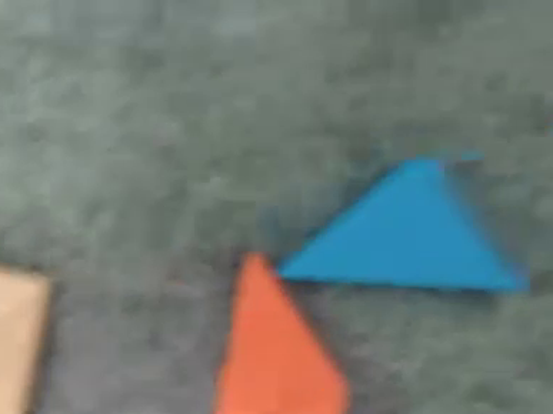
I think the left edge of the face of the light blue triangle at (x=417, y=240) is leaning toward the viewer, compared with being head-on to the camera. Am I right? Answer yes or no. Yes
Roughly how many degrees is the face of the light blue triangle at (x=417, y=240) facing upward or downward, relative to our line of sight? 4° down
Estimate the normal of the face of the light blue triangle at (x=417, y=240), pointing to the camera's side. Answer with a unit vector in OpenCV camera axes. x=0.21, y=0.00, z=-0.98
